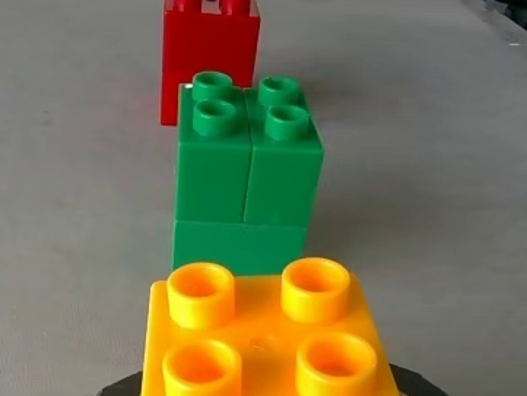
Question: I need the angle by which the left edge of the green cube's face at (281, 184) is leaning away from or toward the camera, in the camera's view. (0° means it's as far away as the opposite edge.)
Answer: Toward by 7°.

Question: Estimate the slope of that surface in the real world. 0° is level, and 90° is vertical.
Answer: 87°.

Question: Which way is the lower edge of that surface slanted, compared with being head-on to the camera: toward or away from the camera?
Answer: Away.

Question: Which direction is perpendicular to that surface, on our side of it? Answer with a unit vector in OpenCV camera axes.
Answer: x=0.09, y=0.57, z=-0.81

